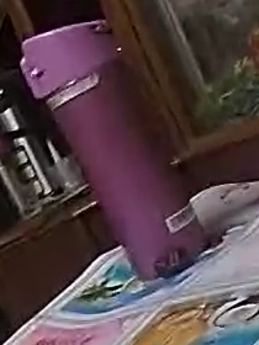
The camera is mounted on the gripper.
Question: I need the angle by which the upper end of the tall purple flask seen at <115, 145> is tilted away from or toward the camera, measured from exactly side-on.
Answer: Toward by 2 degrees.

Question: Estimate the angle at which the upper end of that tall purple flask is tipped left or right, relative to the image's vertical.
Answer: Left by 27 degrees.

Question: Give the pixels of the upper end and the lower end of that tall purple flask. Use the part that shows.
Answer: <53, 23> and <180, 270>

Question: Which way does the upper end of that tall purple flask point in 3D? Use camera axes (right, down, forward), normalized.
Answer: (-0.47, -0.88, -0.08)

